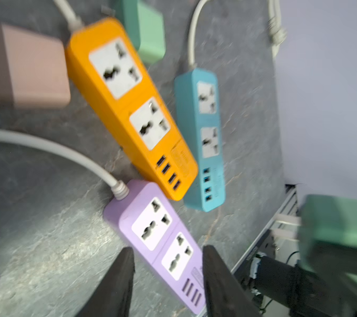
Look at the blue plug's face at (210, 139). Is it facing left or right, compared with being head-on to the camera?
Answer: Right.
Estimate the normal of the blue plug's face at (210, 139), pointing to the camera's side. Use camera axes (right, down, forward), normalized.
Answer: [0.70, 0.00, -0.71]
